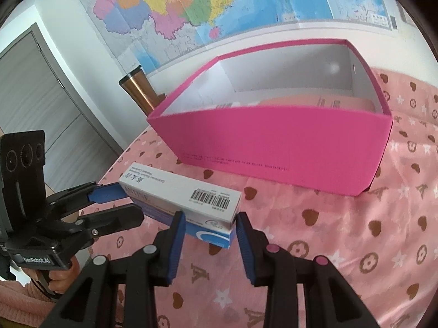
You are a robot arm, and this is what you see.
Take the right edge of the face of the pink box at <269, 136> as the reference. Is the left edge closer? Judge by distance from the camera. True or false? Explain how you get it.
Normal (right, down, forward): x=-0.47, y=0.76, z=-0.44
Result: false
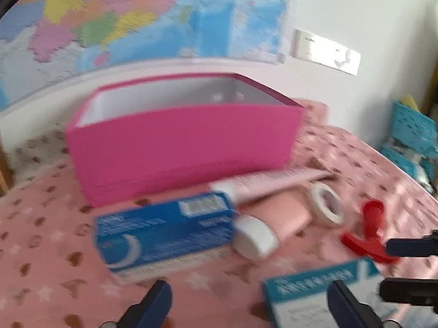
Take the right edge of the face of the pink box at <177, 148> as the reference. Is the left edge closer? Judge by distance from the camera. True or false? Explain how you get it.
Normal (right, down, forward): x=0.32, y=0.52, z=-0.79
Result: true
